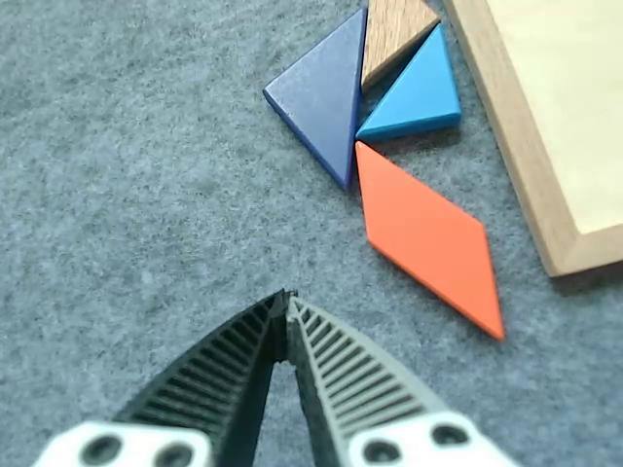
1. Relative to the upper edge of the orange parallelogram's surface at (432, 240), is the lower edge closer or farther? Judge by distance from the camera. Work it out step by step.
Normal (right, down, forward): [-0.22, -0.16, -0.96]
Result: closer
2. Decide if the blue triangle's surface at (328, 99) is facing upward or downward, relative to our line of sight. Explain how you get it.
Normal (right, down, forward): [-0.20, -0.16, -0.97]
Result: up
